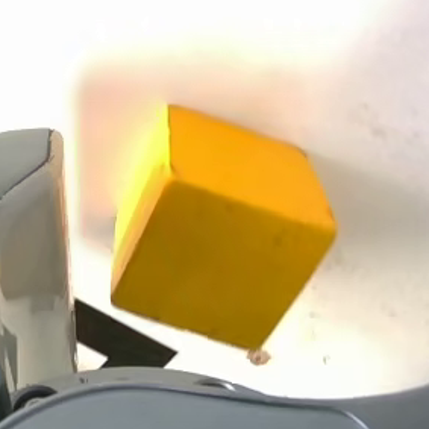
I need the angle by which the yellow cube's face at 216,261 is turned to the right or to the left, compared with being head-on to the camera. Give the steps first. Normal (right, down, forward): x=0.09, y=0.53, z=-0.84
Result: right by 6 degrees
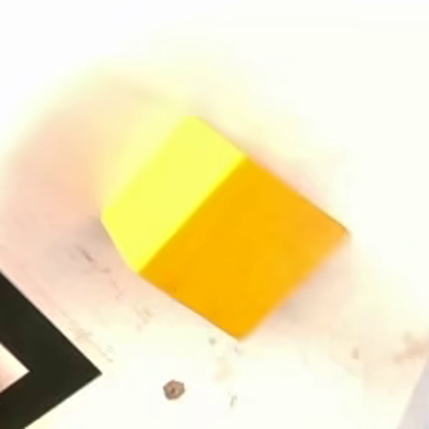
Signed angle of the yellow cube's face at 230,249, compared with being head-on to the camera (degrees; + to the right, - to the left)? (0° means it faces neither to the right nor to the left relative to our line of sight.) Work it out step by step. Normal (right, down, forward): x=0.40, y=0.39, z=-0.83
Result: 27
